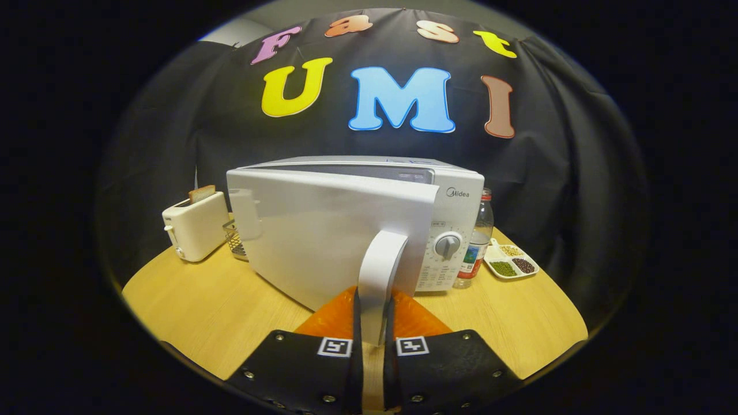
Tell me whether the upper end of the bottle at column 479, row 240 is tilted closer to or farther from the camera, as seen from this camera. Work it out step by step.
Ends: upper column 489, row 188; lower column 462, row 289
Axis, lower to upper (right, down, forward): x=0.02, y=-0.97, z=-0.24
Result: closer
